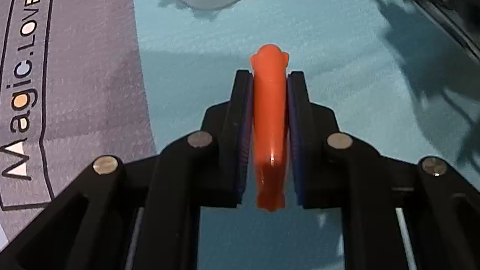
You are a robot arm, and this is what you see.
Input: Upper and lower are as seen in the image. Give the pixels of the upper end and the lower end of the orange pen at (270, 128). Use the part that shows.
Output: (268, 44) and (272, 211)
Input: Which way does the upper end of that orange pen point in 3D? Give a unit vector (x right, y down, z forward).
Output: (0.02, -0.97, 0.26)
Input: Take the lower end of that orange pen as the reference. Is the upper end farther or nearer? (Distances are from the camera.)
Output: Farther
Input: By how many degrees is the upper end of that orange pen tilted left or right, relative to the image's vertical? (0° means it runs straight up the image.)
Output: 1° left
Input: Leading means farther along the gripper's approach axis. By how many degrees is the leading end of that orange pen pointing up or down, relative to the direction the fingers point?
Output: 35° up
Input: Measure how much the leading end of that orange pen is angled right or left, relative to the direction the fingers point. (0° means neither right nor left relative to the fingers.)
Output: 2° left
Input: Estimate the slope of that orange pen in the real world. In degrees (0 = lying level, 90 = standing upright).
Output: 0°
